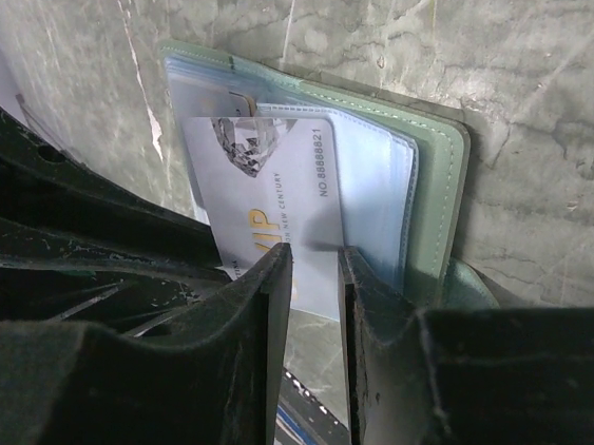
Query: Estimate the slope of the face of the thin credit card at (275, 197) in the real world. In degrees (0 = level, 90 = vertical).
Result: 21 deg
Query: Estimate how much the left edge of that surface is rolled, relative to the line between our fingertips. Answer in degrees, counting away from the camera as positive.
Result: 24
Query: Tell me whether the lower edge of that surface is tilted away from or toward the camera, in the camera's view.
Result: away
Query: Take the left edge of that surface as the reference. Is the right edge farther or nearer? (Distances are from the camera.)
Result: nearer
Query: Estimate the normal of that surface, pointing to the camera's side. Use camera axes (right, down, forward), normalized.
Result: x=-0.48, y=0.54, z=-0.69
